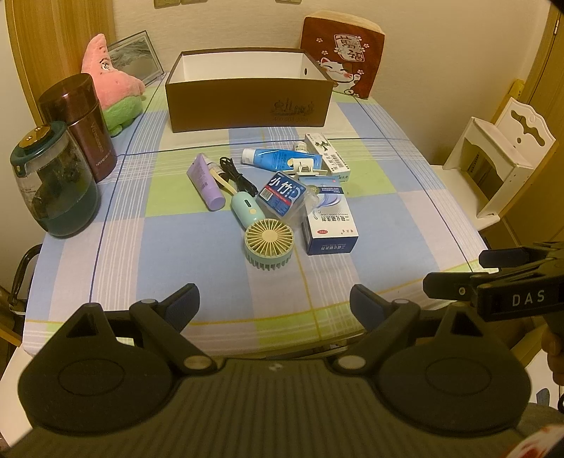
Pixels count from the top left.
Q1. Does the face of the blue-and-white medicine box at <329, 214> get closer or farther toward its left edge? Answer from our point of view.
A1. closer

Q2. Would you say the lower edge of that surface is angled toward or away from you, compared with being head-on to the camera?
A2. toward

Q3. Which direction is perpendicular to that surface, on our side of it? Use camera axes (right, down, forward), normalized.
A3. (0.10, -0.60, -0.79)

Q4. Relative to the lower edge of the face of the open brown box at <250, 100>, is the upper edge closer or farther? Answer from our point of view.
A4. closer

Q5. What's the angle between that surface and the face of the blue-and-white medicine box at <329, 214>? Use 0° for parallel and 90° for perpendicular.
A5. 87°

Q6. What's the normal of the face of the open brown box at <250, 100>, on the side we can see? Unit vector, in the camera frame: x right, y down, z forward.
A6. (0.18, 0.83, -0.54)

